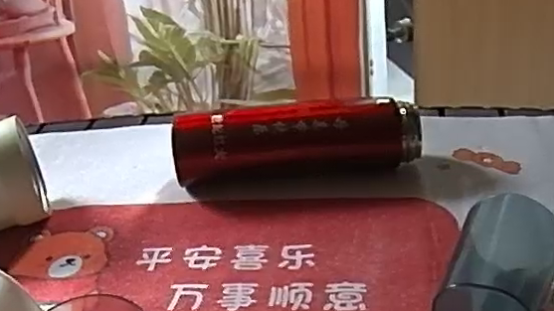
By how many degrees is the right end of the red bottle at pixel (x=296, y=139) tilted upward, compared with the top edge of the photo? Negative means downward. 4
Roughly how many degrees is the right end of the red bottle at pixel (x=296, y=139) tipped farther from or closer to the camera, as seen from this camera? Farther by 2°.
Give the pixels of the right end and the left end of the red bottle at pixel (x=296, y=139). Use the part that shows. (x=420, y=133) and (x=172, y=150)
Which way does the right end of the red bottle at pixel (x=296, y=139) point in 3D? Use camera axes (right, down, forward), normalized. x=1.00, y=-0.08, z=0.00
